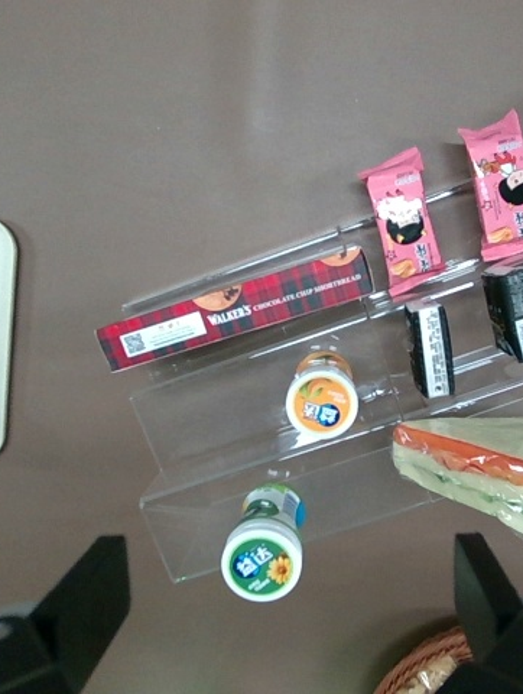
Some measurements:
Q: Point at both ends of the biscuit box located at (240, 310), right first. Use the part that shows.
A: (368, 270) and (103, 352)
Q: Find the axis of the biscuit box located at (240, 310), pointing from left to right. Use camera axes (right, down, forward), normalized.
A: [0.94, -0.29, -0.19]
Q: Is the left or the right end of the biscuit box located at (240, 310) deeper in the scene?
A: The left end.
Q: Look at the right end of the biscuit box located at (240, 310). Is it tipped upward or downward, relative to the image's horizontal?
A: Upward.
